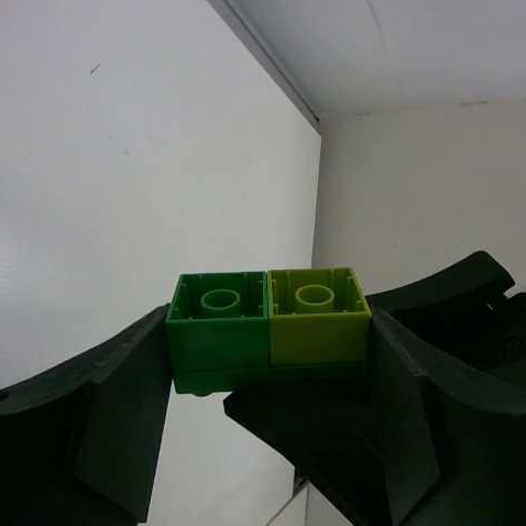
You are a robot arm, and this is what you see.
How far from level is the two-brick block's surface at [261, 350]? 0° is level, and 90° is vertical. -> 65°.
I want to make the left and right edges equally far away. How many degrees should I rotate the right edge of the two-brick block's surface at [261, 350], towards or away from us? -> 0°.
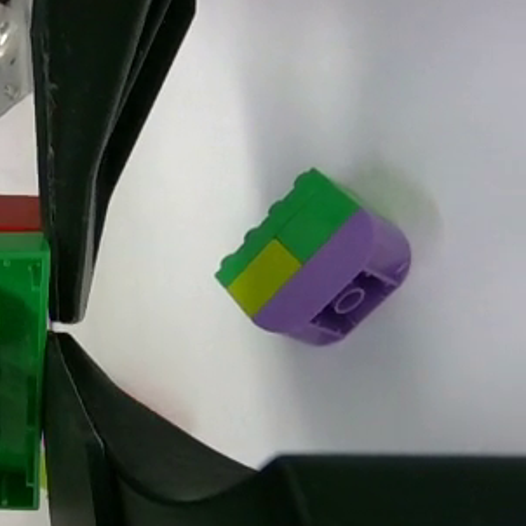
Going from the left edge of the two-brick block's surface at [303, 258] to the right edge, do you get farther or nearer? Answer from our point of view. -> Nearer.
